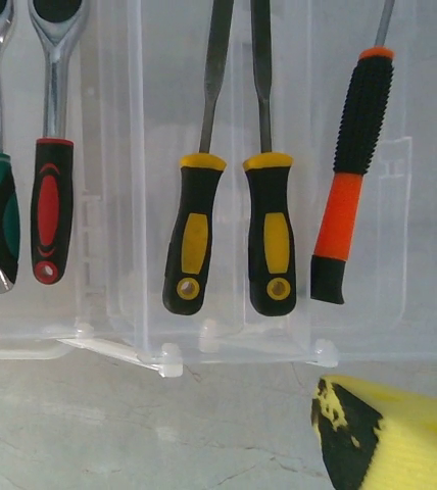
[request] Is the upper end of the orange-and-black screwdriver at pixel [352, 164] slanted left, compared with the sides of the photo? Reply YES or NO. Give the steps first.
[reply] Ends: upper [390, 0]; lower [321, 300]
Result: NO
